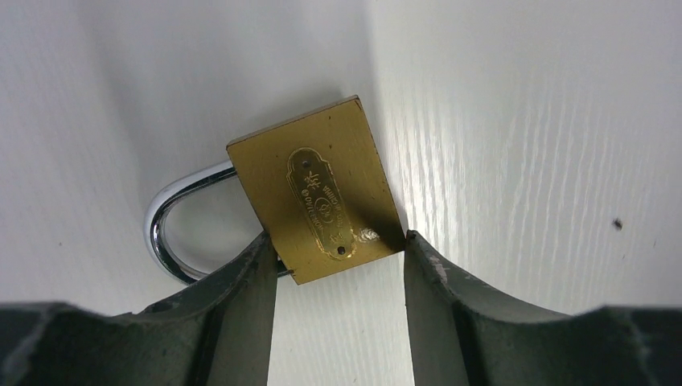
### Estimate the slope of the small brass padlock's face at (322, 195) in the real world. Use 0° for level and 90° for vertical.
3°

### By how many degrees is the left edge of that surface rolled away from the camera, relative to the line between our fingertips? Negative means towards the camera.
-4

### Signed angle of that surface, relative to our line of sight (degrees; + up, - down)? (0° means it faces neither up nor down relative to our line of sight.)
-17

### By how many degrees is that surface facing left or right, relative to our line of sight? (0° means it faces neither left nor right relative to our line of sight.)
0°

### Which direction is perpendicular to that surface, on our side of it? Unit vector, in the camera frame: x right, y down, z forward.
(0.06, 0.29, -0.96)

